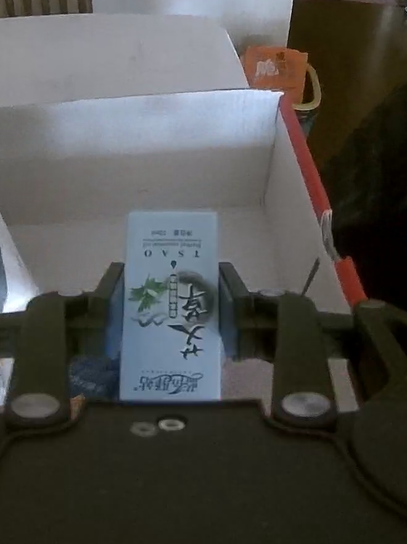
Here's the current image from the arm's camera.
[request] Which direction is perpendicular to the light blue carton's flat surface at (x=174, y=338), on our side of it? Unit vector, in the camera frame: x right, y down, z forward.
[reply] [0.08, -0.20, -0.98]
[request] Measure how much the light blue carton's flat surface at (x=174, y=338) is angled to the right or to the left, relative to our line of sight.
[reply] right by 1°
